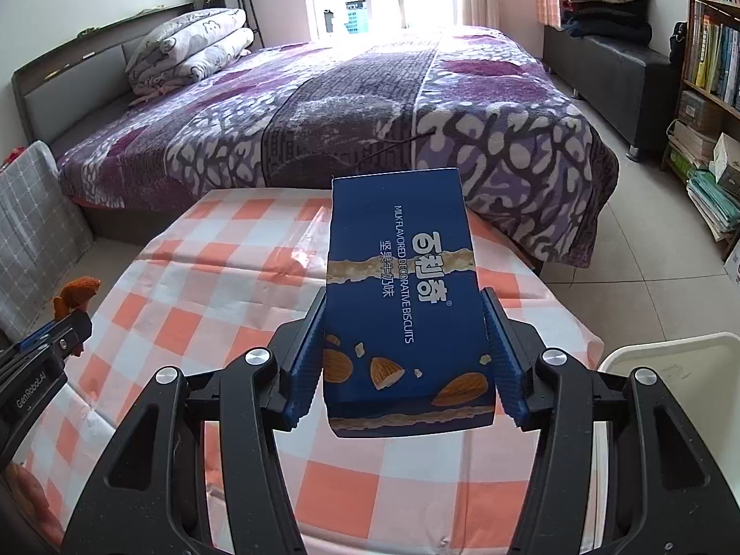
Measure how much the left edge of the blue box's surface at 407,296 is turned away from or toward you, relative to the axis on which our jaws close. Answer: 1 degree away from me
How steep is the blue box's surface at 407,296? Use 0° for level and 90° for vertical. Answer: 16 degrees
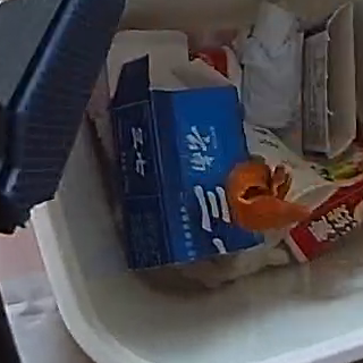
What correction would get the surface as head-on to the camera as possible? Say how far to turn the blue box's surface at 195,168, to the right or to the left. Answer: Turn it 10 degrees to the left
